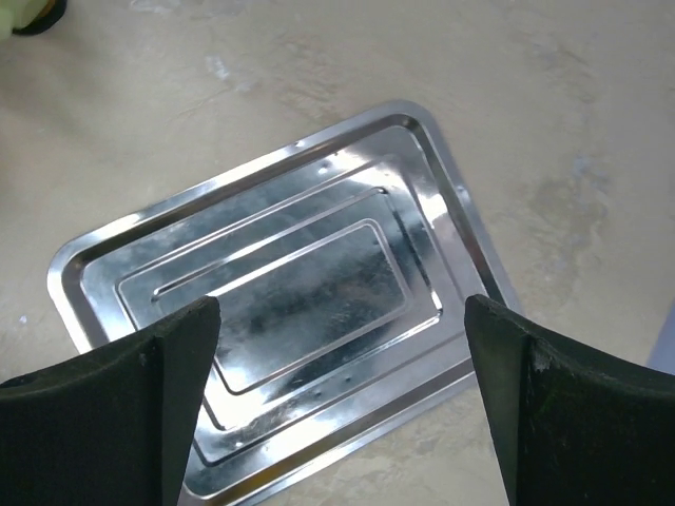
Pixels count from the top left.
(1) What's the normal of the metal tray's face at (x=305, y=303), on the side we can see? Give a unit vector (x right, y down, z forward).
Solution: x=0.12, y=-0.02, z=-0.99
